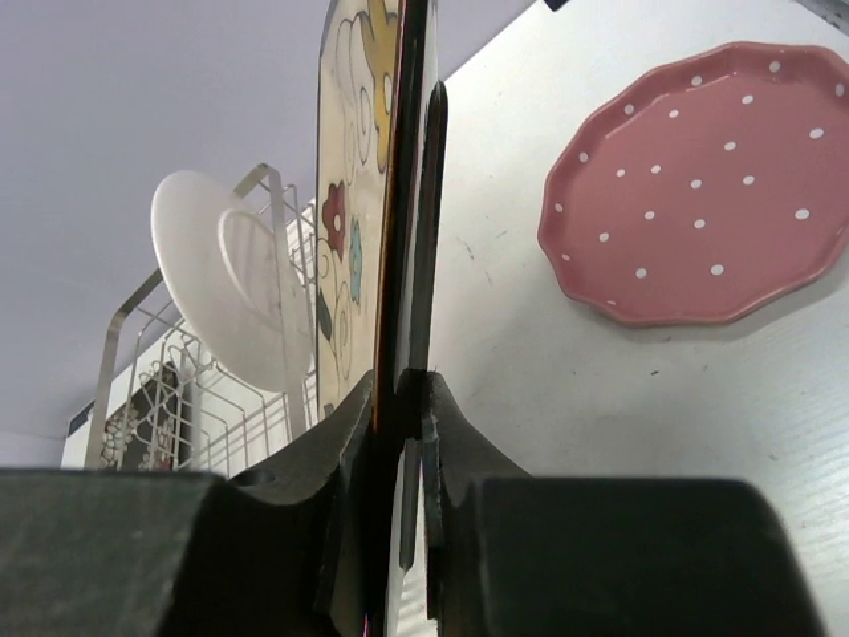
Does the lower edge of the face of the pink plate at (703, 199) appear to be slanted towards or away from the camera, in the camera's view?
Towards.
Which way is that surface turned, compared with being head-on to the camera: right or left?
Left.
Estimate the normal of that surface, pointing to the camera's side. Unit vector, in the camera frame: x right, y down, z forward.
[-0.63, -0.35, -0.69]
